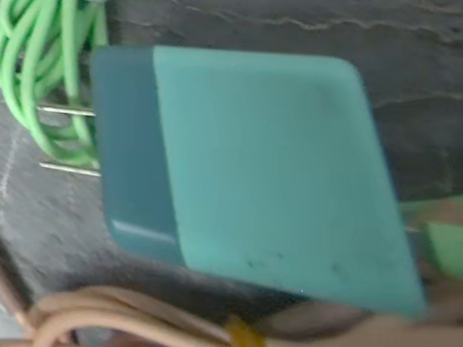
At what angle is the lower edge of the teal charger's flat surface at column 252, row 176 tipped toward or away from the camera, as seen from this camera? Toward by 3 degrees
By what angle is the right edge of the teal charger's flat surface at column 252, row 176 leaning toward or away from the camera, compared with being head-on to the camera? Toward by 1 degree
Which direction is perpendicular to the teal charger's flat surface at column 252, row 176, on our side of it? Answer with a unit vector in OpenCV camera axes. (-0.03, -0.06, -1.00)
